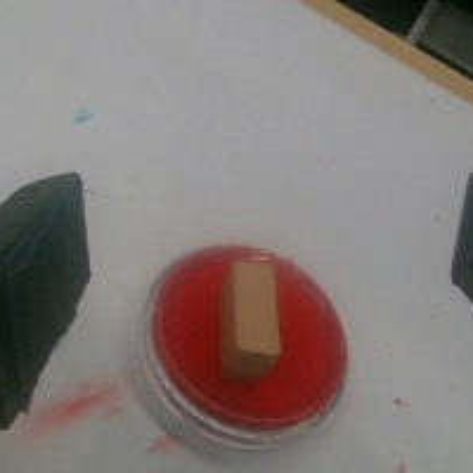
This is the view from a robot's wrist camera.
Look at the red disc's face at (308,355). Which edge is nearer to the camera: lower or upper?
The lower edge.
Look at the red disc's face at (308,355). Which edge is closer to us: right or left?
The left edge.
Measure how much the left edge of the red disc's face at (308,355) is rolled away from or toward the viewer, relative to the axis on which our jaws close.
16° toward the viewer.
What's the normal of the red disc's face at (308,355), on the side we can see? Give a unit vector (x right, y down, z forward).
[0.30, -0.62, -0.72]
